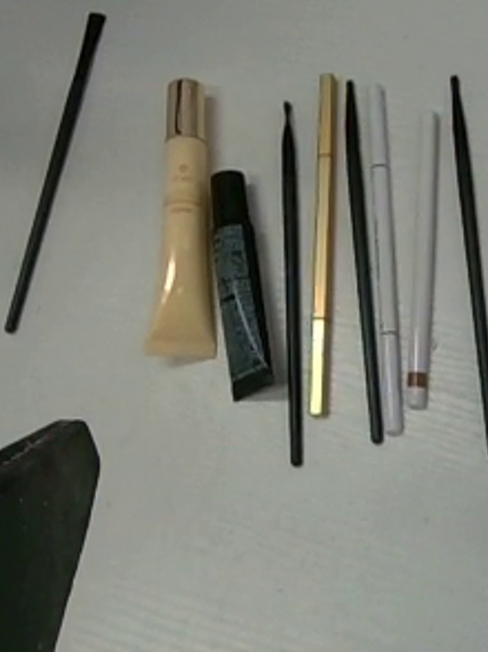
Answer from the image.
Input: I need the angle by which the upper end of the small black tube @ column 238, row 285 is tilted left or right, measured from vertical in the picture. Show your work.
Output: Ends: upper column 223, row 171; lower column 254, row 398
Result: 8° left
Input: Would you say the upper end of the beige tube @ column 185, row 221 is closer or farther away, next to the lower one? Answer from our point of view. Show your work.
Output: Ends: upper column 188, row 81; lower column 183, row 357
Axis, lower to upper (right, down, forward): [0.00, -0.98, 0.20]
Result: farther away
